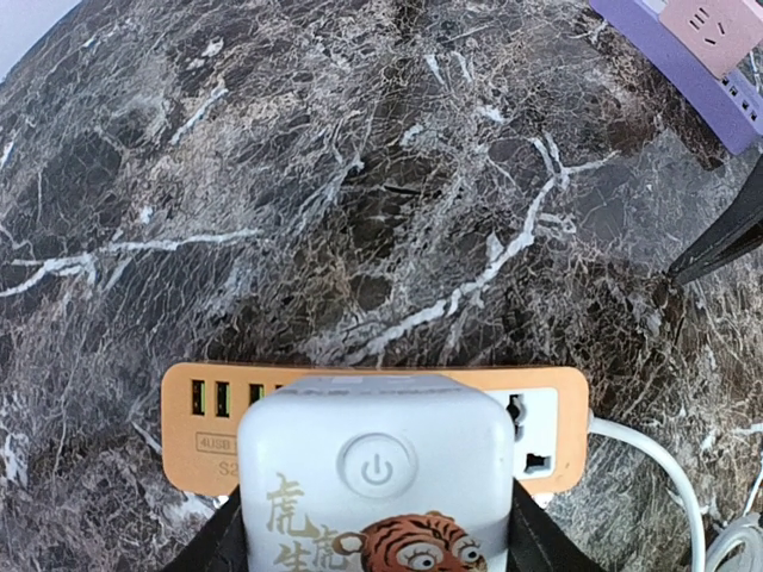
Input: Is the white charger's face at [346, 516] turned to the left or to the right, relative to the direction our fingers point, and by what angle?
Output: 3° to the right
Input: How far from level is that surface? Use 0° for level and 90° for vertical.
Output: 5°
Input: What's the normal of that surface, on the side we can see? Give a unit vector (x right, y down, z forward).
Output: [0.05, -0.12, -0.99]
